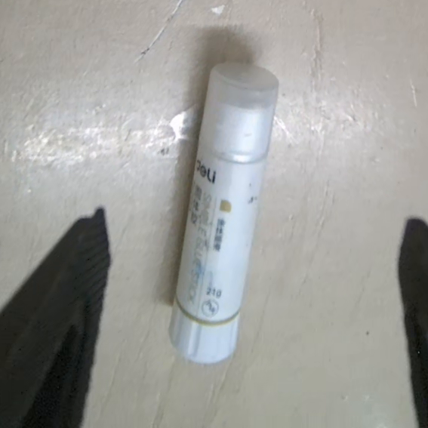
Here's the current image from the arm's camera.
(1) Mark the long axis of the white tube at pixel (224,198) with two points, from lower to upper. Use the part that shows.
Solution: (195,362) and (247,65)
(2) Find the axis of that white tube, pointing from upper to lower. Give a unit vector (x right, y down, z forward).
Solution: (-0.16, 0.86, 0.49)
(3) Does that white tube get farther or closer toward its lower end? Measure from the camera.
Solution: farther
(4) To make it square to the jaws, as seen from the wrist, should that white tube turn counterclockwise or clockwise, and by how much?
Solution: turn it counterclockwise by 11°
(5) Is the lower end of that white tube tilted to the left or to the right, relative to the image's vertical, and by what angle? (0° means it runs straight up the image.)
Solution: to the left by 10°
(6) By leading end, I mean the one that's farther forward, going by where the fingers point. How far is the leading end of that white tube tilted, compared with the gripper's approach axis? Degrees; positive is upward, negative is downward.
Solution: 67
